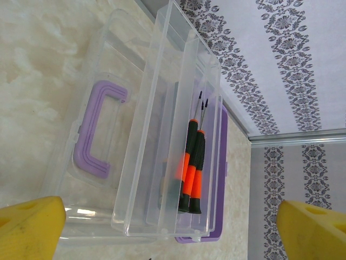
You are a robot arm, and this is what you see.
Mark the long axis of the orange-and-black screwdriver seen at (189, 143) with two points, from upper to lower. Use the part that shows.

(201, 91) and (177, 197)

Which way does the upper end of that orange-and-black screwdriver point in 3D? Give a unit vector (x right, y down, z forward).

x=0.23, y=-0.79, z=0.56

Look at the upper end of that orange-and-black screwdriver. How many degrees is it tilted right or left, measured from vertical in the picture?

13° right.

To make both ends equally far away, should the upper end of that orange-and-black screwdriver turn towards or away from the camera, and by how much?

Turn it 34° towards the camera.

